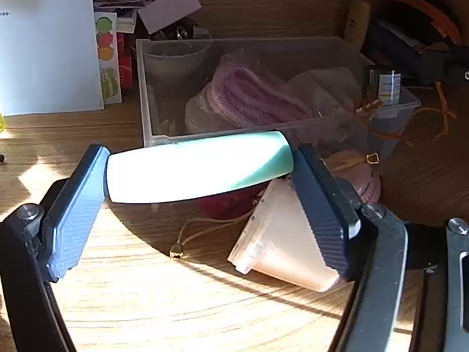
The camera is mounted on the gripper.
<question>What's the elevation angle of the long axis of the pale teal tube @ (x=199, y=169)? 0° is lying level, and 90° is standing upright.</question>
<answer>7°</answer>
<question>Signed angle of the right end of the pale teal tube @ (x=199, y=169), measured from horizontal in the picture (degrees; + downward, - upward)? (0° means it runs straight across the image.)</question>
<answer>-10</answer>
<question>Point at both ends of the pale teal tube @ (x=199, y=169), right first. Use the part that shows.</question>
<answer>(x=291, y=150) and (x=106, y=182)</answer>
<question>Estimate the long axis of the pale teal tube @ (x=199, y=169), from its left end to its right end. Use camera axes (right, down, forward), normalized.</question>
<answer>(0.97, -0.19, 0.15)</answer>
